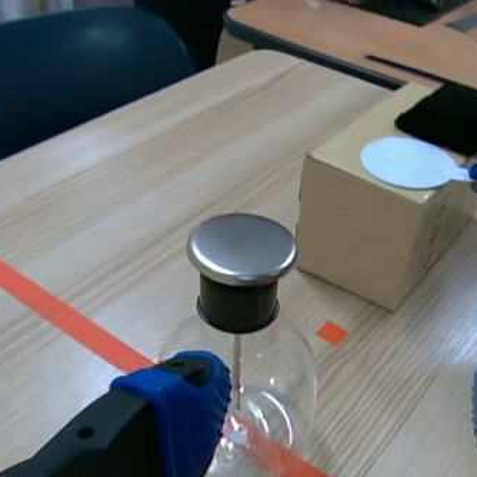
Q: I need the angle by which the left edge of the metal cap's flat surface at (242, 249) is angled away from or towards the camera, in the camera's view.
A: Towards the camera by 5°
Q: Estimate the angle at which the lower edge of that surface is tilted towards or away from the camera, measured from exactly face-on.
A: Towards the camera by 51°
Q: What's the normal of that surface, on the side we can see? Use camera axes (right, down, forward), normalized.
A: x=0.06, y=-0.78, z=-0.62
